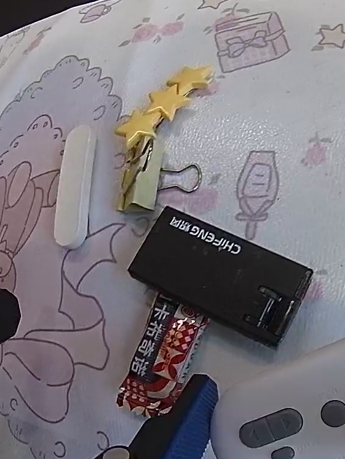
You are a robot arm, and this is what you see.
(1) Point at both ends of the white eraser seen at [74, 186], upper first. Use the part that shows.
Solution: [83, 125] and [70, 248]
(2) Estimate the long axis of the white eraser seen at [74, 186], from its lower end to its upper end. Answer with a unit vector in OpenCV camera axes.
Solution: [-0.03, -0.95, 0.30]
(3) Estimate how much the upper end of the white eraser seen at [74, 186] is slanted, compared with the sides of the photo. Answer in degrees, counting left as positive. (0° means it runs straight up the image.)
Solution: -6
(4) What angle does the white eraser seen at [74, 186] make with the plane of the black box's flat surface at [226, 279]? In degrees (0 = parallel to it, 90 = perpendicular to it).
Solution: 2 degrees
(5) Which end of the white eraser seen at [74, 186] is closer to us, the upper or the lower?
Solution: the lower end
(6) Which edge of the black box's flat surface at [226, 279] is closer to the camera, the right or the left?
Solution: the right edge
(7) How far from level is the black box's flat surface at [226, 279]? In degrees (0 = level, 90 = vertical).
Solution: 2 degrees
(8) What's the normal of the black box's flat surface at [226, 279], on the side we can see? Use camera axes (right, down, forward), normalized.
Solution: [-0.35, -0.30, -0.89]
